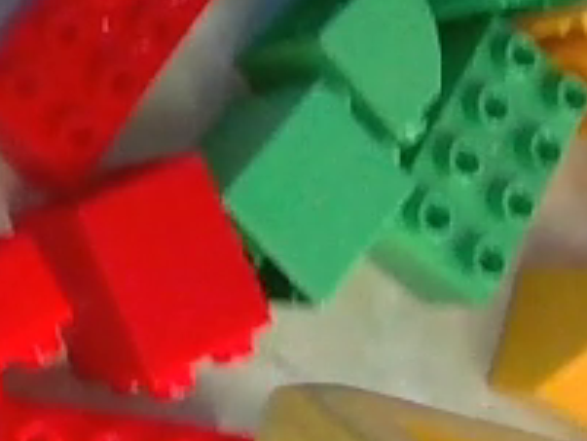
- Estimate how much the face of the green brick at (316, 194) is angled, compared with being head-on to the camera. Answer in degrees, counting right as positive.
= 38
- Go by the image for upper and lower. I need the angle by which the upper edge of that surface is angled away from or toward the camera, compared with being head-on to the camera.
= 7 deg away.
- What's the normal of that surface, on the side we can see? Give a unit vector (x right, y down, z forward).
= (0.60, -0.07, -0.80)
